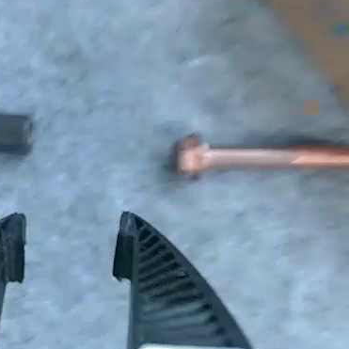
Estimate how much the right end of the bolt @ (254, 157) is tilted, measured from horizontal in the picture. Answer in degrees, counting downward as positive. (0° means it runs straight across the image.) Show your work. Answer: Ends: right (348, 156); left (172, 158)
Result: -1
